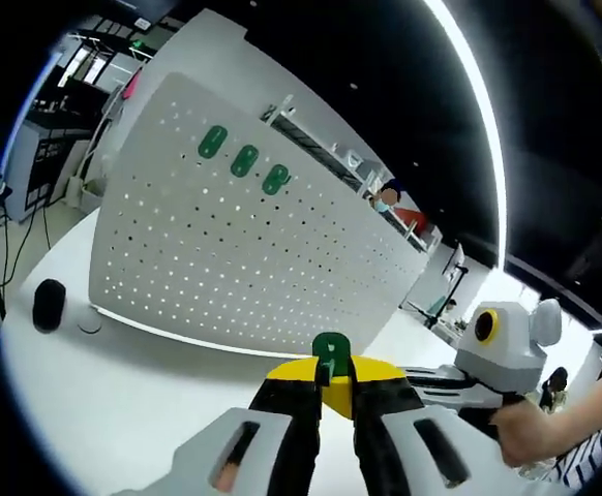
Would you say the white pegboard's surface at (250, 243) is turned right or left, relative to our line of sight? right
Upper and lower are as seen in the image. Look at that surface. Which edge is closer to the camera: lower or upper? upper
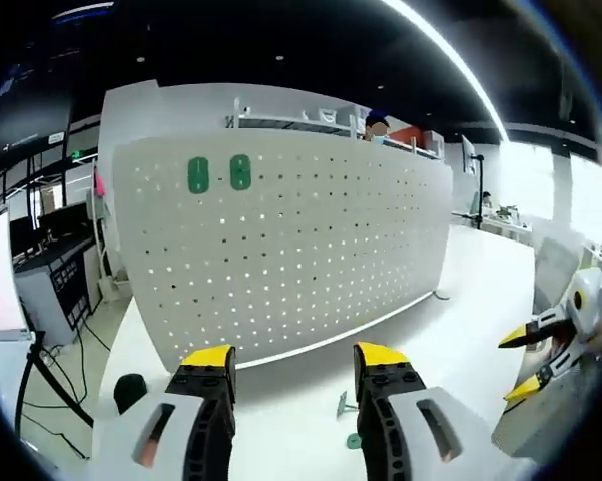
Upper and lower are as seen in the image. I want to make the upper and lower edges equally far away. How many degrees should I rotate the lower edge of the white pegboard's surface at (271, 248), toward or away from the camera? turn it toward the camera by 16 degrees
